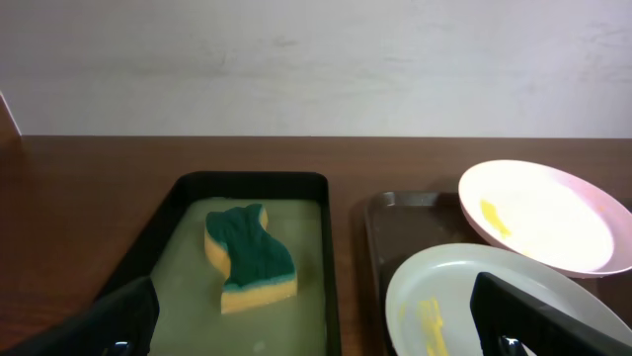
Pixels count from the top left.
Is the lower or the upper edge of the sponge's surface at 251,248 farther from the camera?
upper
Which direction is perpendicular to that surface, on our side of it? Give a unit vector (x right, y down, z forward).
x=0.01, y=-0.84, z=-0.55
